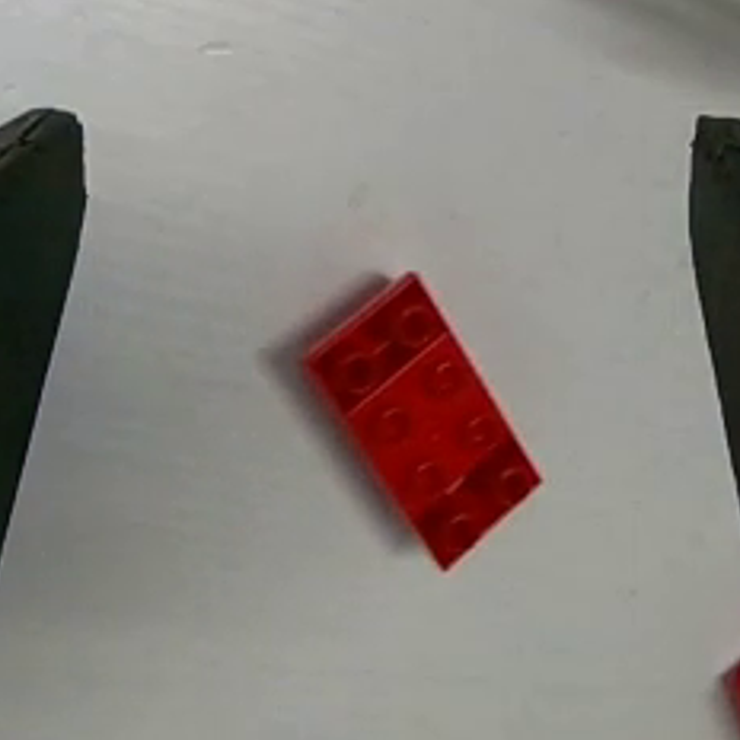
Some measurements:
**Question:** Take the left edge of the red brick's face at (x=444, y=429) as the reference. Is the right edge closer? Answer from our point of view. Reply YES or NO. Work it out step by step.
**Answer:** Normal (right, down, forward): x=0.37, y=0.27, z=-0.89
Result: NO

